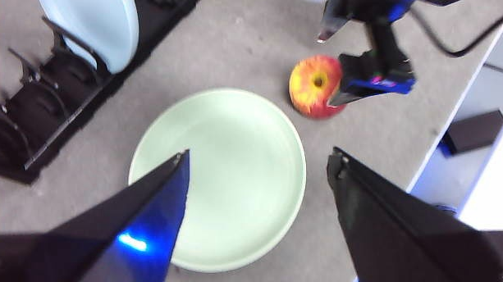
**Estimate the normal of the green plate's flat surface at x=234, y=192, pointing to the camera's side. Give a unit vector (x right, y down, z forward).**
(-0.17, -0.34, -0.93)

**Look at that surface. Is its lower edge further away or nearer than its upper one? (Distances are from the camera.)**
nearer

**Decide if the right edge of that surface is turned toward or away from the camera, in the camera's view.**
toward the camera

